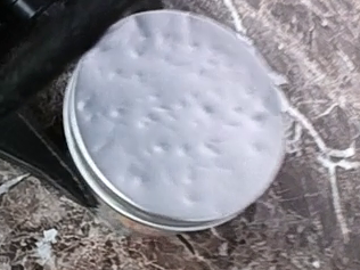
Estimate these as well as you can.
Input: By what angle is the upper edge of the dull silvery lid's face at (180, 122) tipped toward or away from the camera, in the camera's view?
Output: away by 23 deg
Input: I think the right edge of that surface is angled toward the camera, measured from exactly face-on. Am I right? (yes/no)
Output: no
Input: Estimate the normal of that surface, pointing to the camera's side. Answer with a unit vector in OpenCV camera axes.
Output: [0.30, -0.35, -0.89]
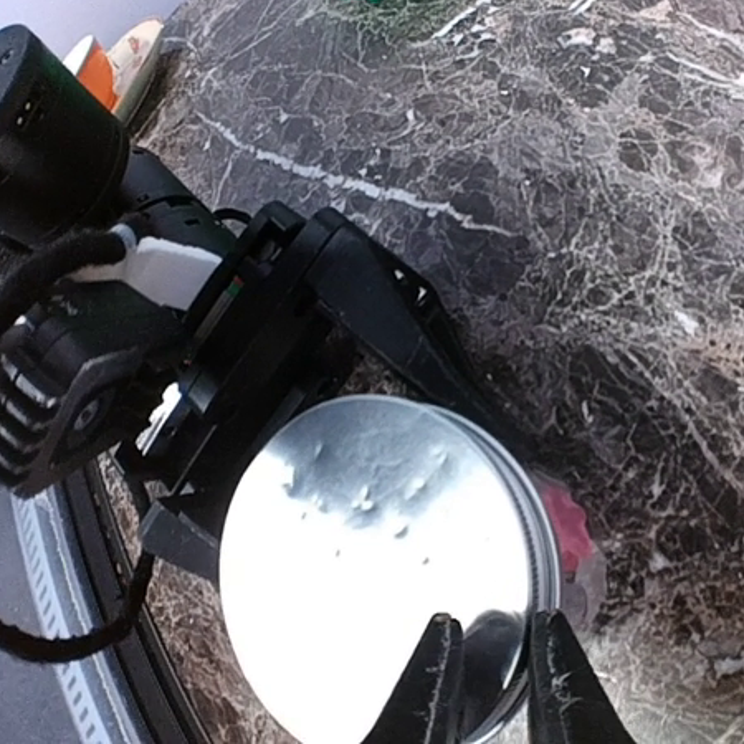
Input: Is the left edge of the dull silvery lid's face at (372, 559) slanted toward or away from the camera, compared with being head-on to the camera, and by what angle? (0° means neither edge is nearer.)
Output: away by 35 deg
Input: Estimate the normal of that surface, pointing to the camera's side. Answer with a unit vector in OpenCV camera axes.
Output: [-0.57, -0.30, -0.76]
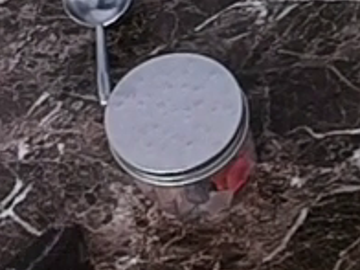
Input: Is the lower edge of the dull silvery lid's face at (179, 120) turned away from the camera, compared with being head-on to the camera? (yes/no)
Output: no
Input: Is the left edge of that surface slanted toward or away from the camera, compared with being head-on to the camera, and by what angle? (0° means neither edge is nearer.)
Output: away by 15 deg
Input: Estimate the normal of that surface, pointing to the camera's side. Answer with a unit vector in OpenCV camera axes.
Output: [-0.23, -0.51, -0.83]
